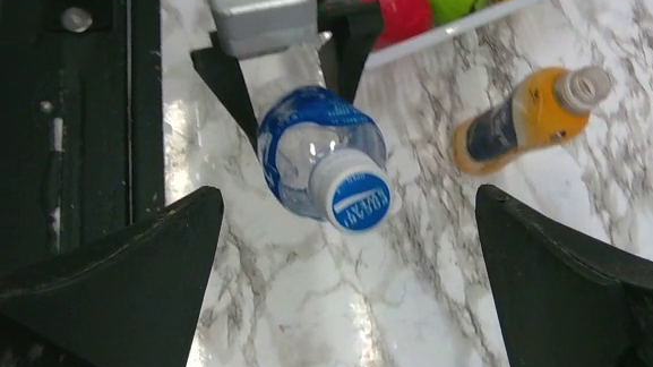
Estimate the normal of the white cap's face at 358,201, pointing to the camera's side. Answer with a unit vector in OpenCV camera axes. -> x=0.19, y=0.32, z=-0.93
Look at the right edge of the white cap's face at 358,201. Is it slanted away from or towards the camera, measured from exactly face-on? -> Away from the camera.
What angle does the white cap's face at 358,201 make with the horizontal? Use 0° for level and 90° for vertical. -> 28 degrees.
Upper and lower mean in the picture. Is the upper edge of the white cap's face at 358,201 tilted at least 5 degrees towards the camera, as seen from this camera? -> Yep.
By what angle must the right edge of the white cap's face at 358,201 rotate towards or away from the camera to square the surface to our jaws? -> Turn it towards the camera by 16 degrees.
